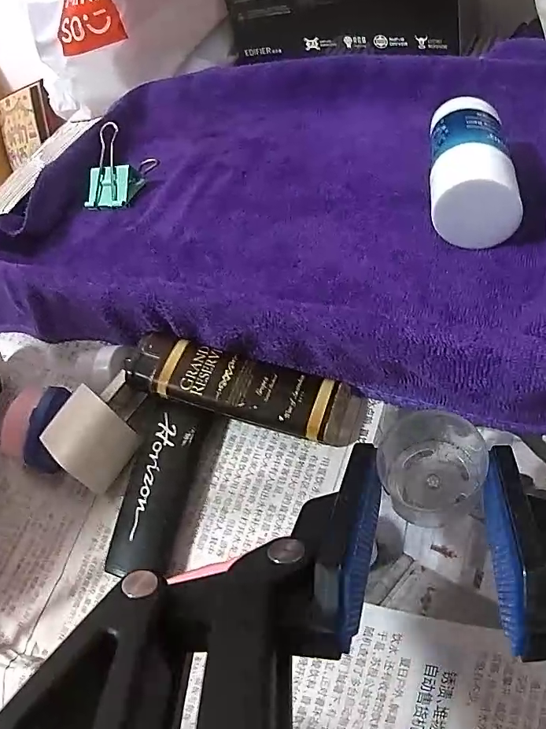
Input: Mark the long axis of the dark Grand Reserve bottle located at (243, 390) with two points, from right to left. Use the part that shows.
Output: (362, 423) and (126, 353)
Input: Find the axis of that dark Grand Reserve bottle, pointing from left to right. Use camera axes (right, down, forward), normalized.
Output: x=0.93, y=0.25, z=-0.29
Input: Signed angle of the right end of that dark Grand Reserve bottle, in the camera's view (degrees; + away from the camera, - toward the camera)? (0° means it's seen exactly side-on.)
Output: -20
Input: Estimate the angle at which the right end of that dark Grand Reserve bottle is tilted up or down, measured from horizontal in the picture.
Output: down by 17°
